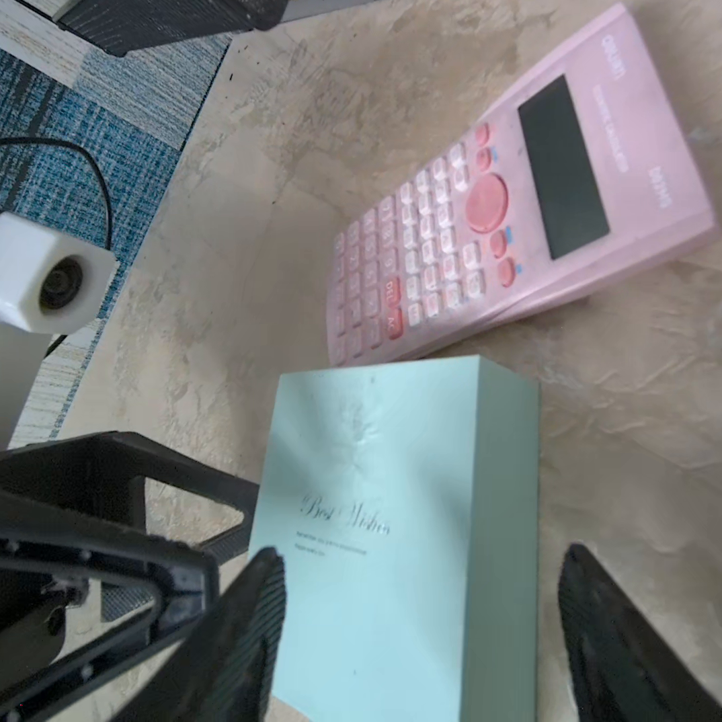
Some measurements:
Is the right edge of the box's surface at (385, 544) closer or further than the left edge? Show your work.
Normal (right, down, forward): [-0.72, -0.22, -0.66]
Result: closer
